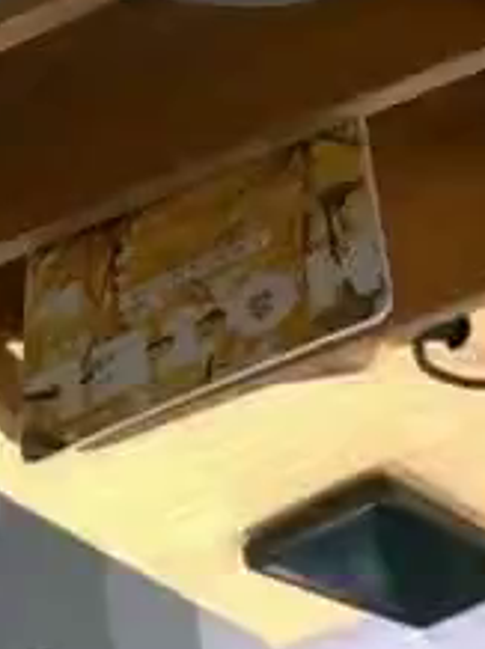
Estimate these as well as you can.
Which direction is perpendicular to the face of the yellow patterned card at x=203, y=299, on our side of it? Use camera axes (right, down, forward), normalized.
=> (-0.49, -0.60, -0.63)
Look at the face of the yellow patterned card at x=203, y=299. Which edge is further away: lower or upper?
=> upper
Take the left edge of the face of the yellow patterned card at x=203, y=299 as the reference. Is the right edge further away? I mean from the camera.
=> no
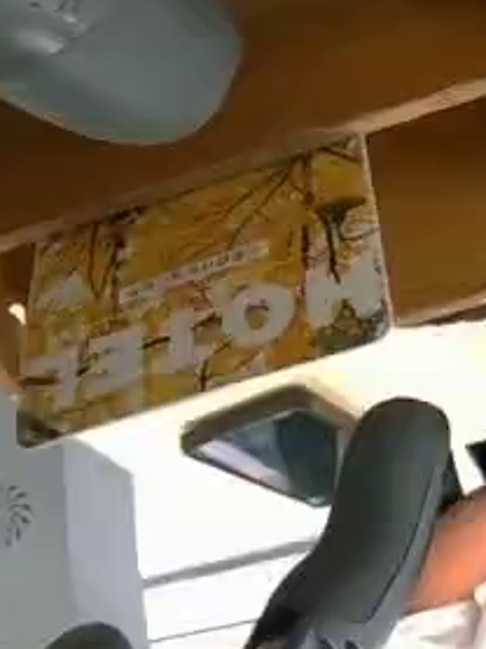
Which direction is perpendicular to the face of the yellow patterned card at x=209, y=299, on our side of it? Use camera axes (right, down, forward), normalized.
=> (-0.41, -0.59, -0.69)
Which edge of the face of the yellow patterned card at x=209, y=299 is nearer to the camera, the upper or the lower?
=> lower
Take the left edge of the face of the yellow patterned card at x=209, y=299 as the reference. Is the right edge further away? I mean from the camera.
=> no
